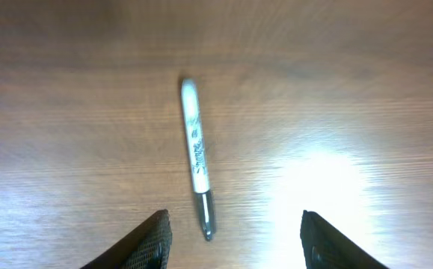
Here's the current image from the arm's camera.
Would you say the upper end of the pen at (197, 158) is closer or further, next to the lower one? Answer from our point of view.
Closer.
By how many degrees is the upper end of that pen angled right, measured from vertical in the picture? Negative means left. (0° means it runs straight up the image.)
-8
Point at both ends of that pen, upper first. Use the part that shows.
(186, 79) and (209, 240)
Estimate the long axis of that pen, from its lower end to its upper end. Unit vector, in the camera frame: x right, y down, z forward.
x=-0.11, y=-0.96, z=-0.24
